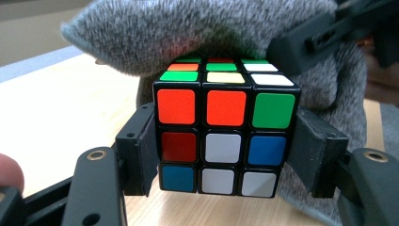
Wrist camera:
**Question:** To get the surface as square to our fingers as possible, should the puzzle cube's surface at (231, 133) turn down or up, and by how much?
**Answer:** turn it 9 deg up

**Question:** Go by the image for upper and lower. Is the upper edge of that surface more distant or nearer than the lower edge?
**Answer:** nearer

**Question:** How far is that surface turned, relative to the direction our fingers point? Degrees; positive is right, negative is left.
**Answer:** -7

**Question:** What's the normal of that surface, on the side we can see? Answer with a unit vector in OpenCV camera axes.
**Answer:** [-0.11, 0.44, -0.89]

